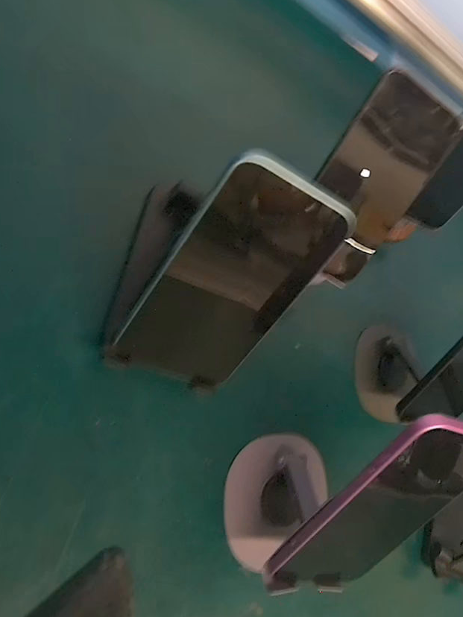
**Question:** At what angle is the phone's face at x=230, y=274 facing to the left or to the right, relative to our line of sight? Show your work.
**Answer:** Normal (right, down, forward): (0.00, 0.69, -0.72)
Result: 1° left

